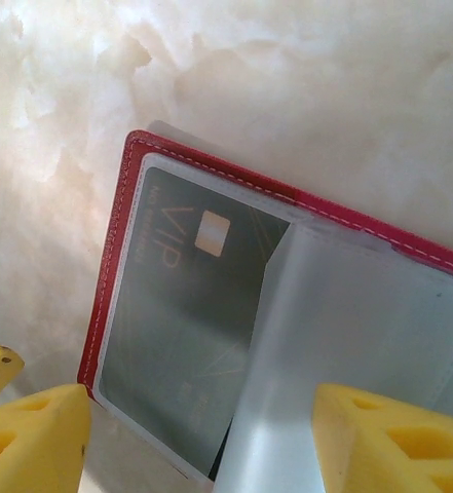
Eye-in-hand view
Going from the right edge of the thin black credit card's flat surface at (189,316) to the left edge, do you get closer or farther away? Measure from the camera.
Farther away.

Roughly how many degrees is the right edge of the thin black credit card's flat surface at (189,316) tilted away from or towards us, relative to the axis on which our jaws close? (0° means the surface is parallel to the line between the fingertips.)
35° towards.

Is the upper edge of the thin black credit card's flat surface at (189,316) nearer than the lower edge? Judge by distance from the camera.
Yep.

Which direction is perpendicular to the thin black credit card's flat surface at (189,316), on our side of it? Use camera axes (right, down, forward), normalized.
[-0.51, 0.15, -0.85]

